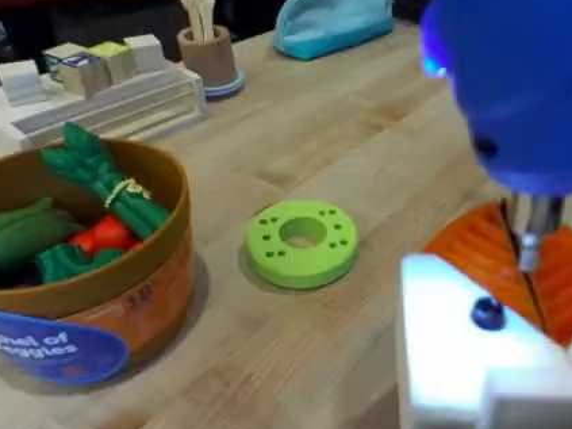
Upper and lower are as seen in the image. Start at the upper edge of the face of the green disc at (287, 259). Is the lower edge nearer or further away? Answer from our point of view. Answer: nearer
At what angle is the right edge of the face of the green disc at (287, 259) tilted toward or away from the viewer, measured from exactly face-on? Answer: 3° toward the viewer
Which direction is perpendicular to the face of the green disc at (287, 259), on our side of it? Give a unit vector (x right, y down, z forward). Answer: (-0.04, -0.75, -0.66)
